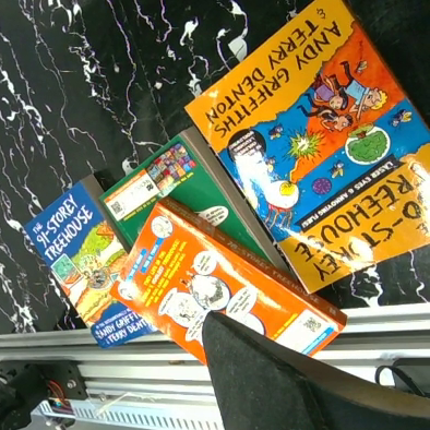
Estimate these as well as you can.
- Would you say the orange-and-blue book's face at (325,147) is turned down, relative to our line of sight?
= Yes
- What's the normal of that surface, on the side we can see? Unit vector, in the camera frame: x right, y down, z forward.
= x=-0.30, y=0.30, z=-0.91
